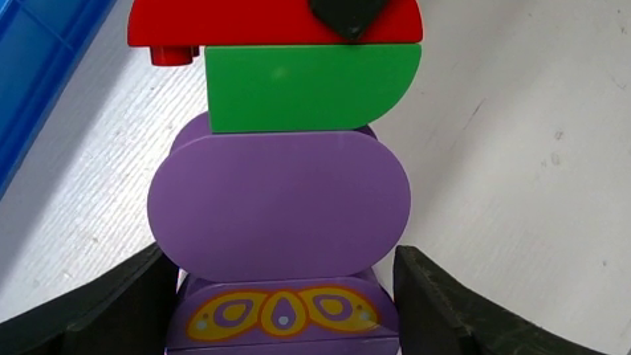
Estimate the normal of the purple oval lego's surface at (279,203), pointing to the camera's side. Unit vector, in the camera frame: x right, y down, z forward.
[0.13, 0.36, -0.93]

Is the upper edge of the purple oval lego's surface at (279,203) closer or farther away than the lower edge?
closer

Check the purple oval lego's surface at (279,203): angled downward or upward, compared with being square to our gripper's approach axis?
up

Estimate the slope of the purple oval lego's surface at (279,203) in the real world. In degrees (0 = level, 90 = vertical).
27°

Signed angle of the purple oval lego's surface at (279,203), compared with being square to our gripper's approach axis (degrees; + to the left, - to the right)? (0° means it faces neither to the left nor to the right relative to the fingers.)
-7

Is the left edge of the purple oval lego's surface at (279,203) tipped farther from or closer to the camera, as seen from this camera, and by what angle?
closer by 4°

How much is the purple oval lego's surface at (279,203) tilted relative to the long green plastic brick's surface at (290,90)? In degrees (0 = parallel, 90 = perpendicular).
3°

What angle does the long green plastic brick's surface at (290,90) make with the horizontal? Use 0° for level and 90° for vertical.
30°

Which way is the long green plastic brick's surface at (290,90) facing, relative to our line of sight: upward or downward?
down

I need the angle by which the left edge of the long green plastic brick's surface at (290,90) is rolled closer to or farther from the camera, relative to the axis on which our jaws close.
closer by 5°

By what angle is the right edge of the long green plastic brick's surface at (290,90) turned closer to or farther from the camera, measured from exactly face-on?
farther by 4°

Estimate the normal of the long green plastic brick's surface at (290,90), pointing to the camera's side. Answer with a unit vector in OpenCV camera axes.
[0.11, 0.41, -0.91]

